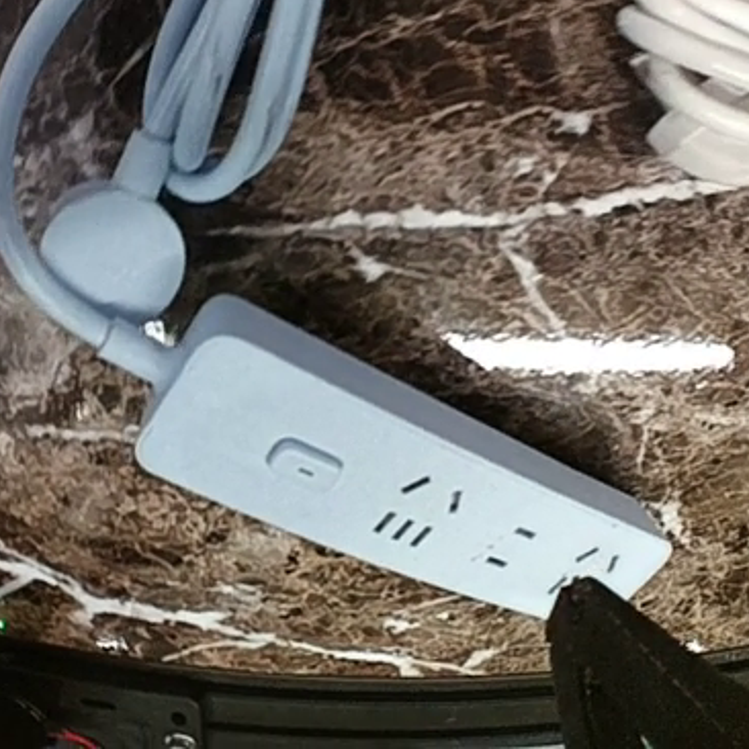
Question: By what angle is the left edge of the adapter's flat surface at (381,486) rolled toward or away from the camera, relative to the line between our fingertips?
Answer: Toward by 3°

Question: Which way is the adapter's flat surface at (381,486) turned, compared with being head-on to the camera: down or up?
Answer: Down

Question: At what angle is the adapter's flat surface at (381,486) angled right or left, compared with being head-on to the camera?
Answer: Right by 15°

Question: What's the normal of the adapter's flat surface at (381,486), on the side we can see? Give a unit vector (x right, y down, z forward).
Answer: [0.19, 0.49, -0.85]

